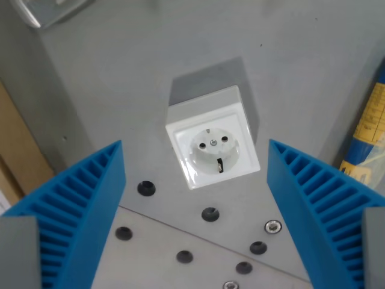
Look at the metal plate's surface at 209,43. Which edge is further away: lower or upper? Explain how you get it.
Normal (right, down, forward): (-0.02, 0.42, -0.91)
Result: lower
